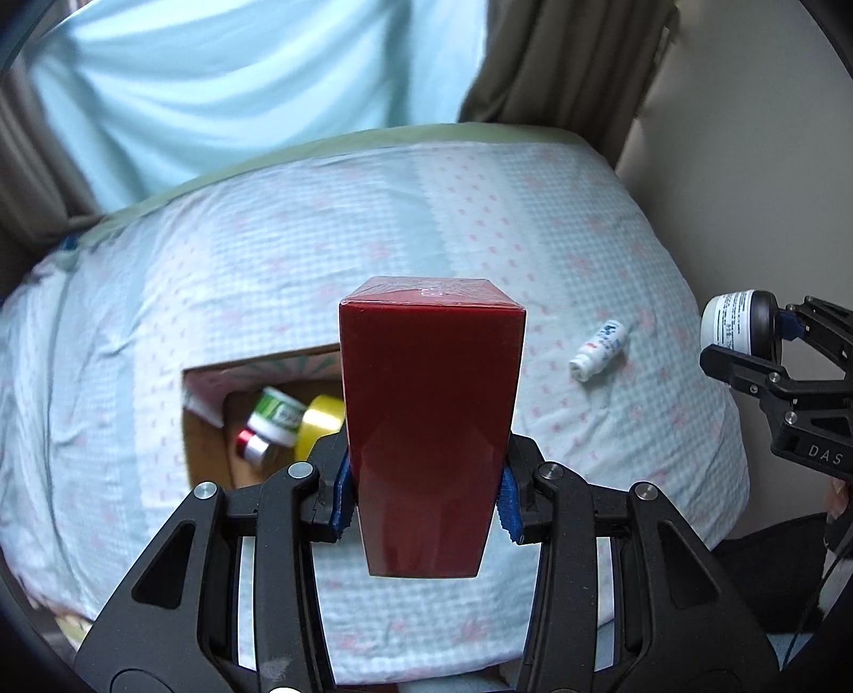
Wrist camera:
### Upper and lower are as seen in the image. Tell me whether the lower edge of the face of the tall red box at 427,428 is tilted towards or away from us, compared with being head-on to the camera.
away from us

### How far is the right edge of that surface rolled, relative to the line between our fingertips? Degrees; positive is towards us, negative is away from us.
0

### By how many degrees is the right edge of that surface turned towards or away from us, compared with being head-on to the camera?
away from us by 1 degree

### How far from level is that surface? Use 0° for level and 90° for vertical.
38 degrees

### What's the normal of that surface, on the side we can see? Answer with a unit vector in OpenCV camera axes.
(0.01, 0.31, -0.95)

